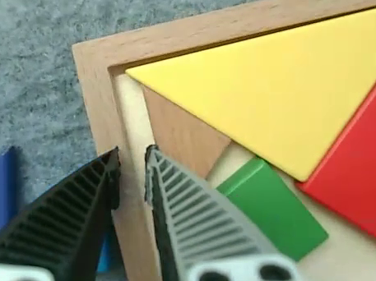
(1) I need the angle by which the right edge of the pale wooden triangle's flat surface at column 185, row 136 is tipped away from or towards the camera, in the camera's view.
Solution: away from the camera by 4°
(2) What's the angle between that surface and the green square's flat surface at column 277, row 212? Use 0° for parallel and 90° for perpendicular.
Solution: 1°
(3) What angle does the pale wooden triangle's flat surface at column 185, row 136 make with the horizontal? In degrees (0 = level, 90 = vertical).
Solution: 1°
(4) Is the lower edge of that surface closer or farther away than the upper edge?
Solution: farther away
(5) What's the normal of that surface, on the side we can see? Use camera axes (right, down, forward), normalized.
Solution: [0.07, 0.19, -0.98]
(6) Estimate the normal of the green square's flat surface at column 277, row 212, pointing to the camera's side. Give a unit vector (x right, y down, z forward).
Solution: [0.09, 0.20, -0.98]
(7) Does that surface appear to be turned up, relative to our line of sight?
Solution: no
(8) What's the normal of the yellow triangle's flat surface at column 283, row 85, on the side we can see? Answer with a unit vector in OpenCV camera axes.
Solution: [0.08, 0.21, -0.97]
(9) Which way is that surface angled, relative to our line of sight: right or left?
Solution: right
